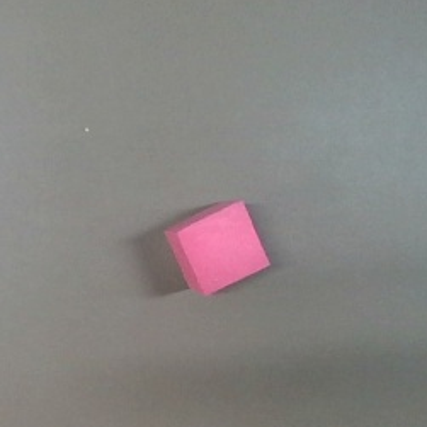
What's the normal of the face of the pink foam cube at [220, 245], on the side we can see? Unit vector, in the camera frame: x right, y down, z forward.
x=0.16, y=-0.02, z=-0.99
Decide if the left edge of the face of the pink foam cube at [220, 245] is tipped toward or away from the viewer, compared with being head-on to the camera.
toward
